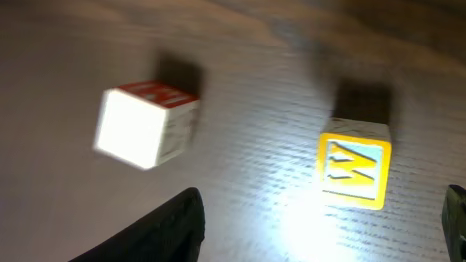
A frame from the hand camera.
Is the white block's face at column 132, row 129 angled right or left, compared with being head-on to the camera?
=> Left
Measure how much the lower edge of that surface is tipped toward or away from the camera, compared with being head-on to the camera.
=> 16 deg away from the camera
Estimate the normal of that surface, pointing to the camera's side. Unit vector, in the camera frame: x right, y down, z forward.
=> x=-0.40, y=0.23, z=-0.89
